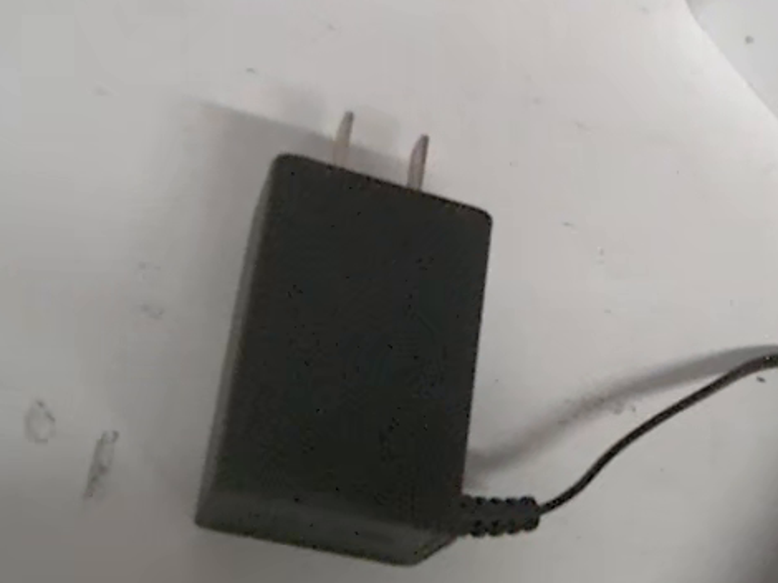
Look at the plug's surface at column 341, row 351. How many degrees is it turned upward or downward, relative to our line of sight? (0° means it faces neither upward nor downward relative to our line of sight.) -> up by 18°
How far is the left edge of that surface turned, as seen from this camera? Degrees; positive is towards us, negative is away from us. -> 13
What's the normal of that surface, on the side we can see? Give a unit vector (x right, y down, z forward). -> (0.26, -0.35, -0.90)
